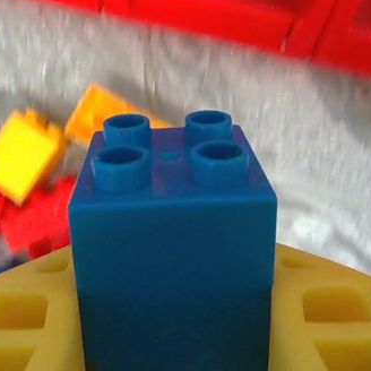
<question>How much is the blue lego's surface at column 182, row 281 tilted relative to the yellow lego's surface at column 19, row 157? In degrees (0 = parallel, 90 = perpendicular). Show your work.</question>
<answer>Normal (right, down, forward): [0.06, 0.44, -0.90]
Other normal: [0.02, 0.05, -1.00]
Result: 23°</answer>
